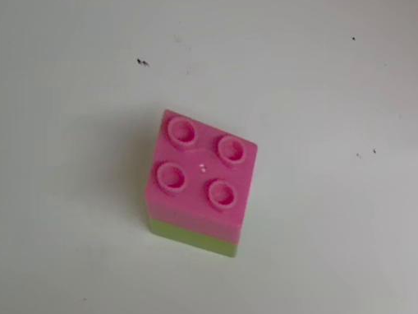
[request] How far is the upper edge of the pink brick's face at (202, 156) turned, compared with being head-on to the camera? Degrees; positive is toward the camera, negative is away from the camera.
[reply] -23
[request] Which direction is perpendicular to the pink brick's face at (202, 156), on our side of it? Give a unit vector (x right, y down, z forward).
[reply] [-0.04, -0.39, -0.92]
